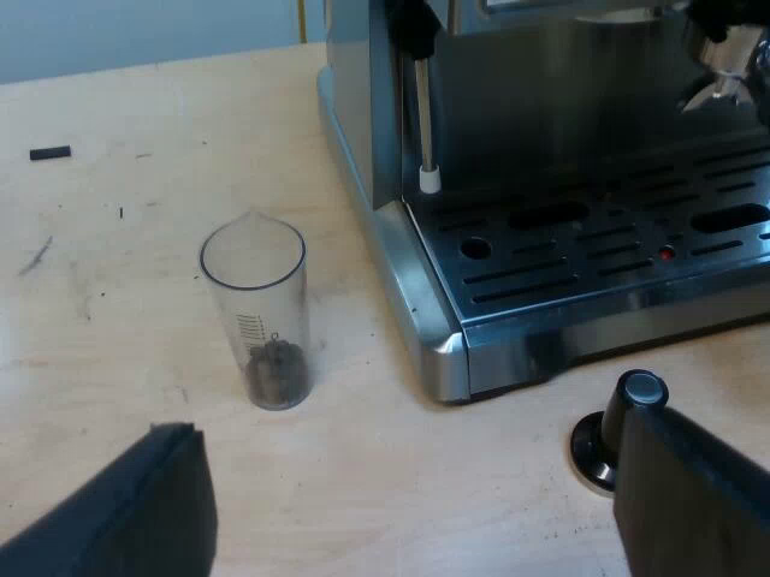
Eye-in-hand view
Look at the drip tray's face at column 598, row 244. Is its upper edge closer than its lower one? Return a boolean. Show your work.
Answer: Normal (right, down, forward): (0.00, -0.67, -0.74)
Result: false
